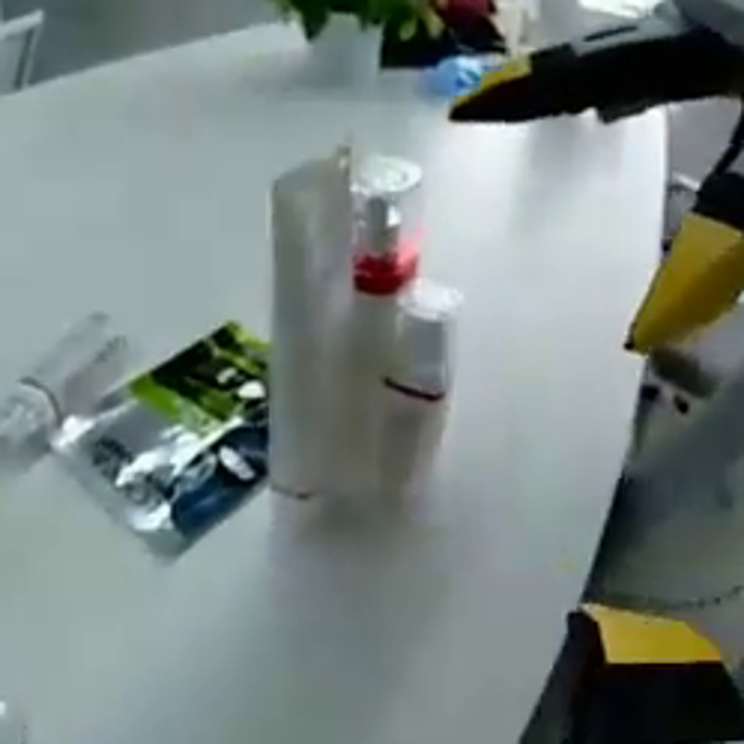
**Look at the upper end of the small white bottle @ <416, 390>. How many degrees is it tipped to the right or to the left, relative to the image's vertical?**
9° right

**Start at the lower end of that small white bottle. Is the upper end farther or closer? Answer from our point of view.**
Closer

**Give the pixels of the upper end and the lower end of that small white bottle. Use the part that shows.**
<430, 281> and <397, 498>

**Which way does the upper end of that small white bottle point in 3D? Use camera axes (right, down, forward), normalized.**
(0.08, -0.83, -0.55)

